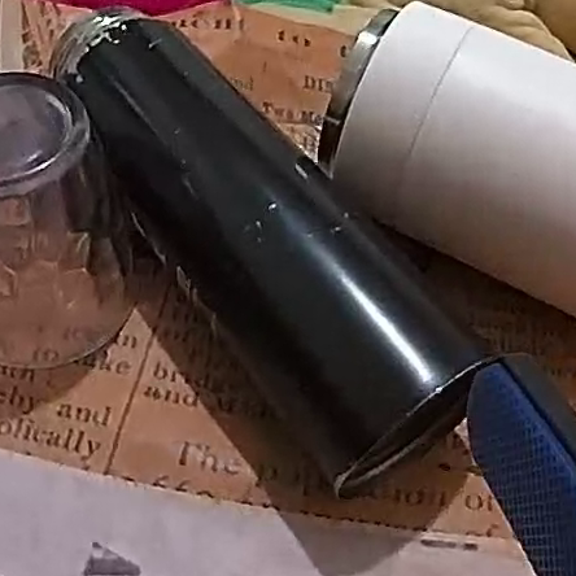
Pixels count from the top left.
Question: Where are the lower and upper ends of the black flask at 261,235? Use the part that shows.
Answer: 427,449 and 91,21

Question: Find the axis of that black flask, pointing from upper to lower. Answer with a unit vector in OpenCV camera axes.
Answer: (0.55, 0.72, -0.43)

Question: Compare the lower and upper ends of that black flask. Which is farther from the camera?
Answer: The upper end

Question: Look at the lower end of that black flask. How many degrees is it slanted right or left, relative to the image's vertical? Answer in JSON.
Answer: {"direction": "right", "degrees": 38}

